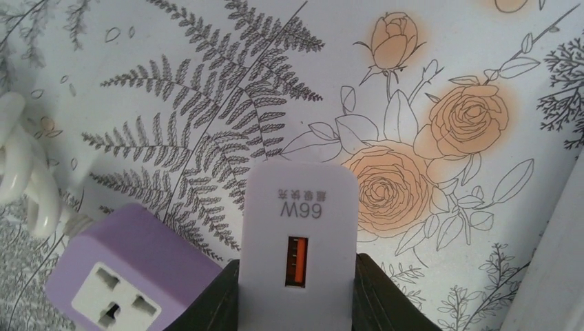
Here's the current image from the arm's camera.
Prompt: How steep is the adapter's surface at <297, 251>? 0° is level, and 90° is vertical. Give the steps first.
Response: Normal (right, down, forward): x=-0.02, y=-0.08, z=-1.00
Up: x=-0.18, y=0.29, z=-0.94
Result: 23 degrees

